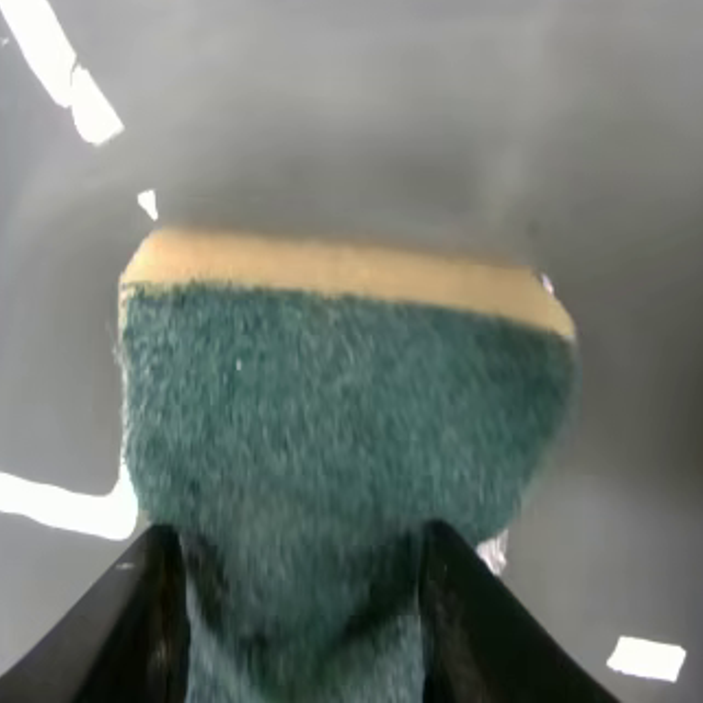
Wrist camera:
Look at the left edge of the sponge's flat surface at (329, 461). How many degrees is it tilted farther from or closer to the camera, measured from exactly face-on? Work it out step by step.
Normal (right, down, forward): x=0.02, y=0.28, z=-0.96
Result: 0°
